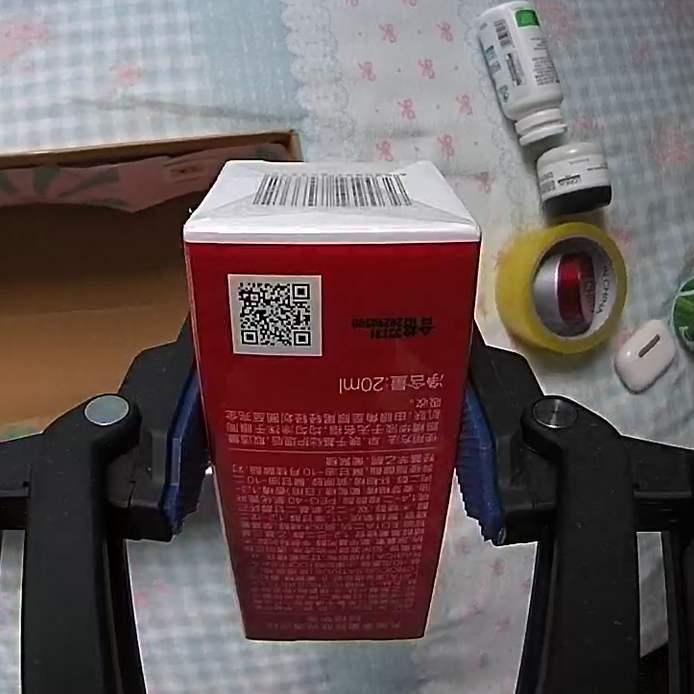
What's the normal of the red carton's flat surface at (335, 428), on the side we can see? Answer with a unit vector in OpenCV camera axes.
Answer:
(0.06, 0.53, -0.84)
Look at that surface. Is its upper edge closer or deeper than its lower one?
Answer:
Closer
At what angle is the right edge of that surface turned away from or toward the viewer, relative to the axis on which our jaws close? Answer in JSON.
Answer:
{"direction": "away", "degrees": 2}
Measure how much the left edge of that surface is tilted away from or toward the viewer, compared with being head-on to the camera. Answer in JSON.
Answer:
{"direction": "toward", "degrees": 3}
